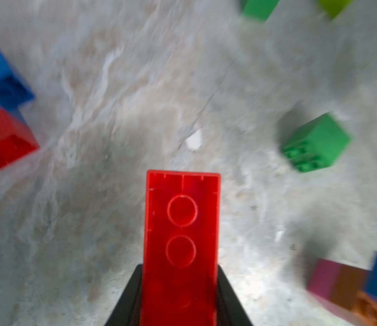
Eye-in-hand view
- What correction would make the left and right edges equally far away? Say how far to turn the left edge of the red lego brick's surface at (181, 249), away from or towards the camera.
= Turn it away from the camera by 3 deg.
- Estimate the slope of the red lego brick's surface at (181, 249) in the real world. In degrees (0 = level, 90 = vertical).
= 11 deg.
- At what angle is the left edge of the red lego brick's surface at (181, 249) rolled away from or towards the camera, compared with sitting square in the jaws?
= Towards by 2 deg.
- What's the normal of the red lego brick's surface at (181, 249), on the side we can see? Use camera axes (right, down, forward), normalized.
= (0.09, -0.10, -0.99)
